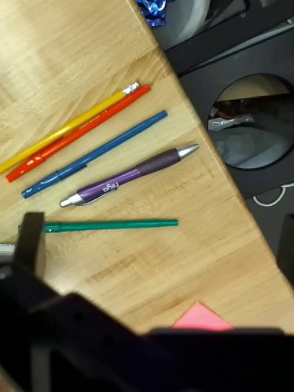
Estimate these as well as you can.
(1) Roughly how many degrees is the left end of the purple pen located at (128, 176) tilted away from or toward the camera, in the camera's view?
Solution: 2 deg away
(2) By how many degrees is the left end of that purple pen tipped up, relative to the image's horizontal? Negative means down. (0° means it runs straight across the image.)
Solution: -25
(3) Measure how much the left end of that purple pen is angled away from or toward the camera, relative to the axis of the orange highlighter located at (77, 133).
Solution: 0 deg
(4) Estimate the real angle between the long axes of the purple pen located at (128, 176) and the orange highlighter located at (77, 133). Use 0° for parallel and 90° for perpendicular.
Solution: 7 deg
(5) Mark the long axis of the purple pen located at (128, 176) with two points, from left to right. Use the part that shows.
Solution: (60, 206) and (198, 144)
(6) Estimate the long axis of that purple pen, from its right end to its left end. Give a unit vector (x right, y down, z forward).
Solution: x=-0.91, y=0.41, z=0.01
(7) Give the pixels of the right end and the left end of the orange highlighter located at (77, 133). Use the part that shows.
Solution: (150, 86) and (6, 178)
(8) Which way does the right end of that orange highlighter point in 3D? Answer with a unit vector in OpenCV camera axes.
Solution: x=0.85, y=-0.52, z=-0.03
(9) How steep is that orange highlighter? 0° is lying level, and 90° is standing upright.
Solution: 1 deg
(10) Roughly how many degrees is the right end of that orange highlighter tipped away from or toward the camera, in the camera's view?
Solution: 5 deg toward
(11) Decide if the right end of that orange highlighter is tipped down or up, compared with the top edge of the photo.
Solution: Up
